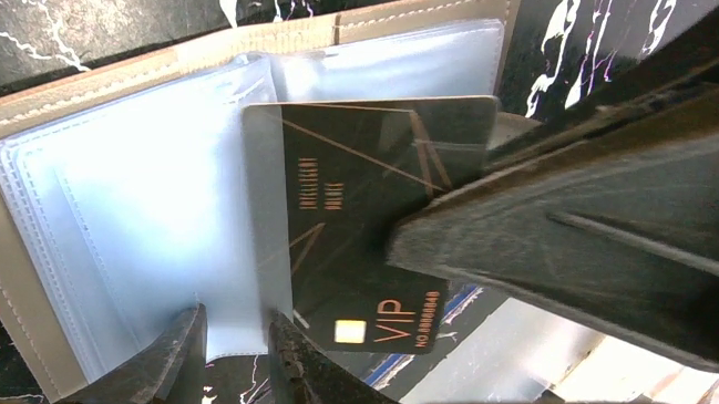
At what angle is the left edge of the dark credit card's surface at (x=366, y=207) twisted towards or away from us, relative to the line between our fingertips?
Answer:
15° away from us
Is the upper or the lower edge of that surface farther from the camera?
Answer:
the lower edge
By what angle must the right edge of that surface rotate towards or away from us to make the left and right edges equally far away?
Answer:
turn it 3° away from us
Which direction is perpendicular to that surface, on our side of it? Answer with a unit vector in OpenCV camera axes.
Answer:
(-0.05, 0.46, -0.89)
